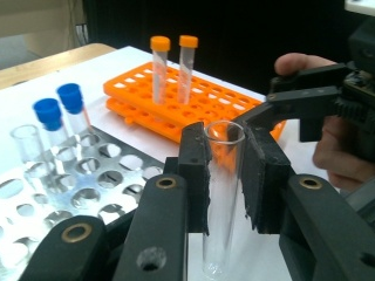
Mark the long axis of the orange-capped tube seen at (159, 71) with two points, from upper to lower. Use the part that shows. (161, 36) and (158, 103)
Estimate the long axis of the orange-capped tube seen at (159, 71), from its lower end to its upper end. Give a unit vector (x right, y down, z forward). [0.11, -0.79, -0.60]
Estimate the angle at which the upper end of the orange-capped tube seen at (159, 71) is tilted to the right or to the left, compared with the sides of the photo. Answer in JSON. {"direction": "right", "degrees": 3}
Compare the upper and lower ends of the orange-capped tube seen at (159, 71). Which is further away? Lower
